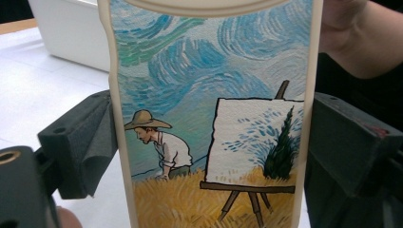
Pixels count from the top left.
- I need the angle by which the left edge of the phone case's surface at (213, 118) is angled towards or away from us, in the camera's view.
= 6° towards
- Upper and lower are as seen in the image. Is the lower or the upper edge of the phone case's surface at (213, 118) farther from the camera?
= lower
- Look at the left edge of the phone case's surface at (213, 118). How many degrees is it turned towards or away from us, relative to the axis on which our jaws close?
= 3° towards
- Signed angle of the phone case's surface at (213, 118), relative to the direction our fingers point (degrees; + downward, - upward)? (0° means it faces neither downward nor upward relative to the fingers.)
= -4
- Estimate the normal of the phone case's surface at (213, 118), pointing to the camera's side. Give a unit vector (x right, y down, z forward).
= (0.05, 0.24, -0.97)
